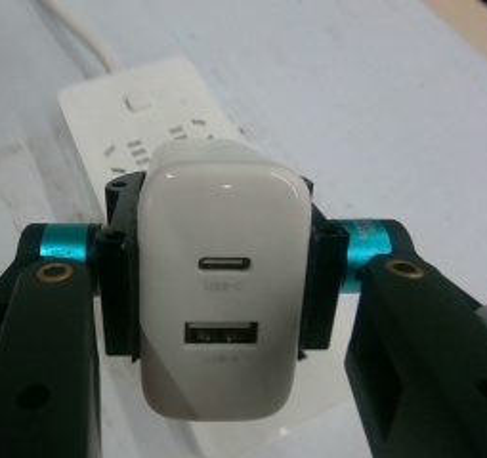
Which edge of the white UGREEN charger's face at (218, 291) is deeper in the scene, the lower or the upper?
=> The lower edge
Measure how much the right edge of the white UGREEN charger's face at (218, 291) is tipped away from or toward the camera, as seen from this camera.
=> Away from the camera by 5 deg
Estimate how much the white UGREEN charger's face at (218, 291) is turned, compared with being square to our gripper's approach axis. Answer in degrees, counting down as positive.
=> -3
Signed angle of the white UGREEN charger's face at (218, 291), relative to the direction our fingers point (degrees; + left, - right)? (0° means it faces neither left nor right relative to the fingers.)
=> 2
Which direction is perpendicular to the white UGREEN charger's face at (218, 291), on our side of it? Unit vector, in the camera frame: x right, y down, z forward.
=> [0.14, 0.25, -0.96]
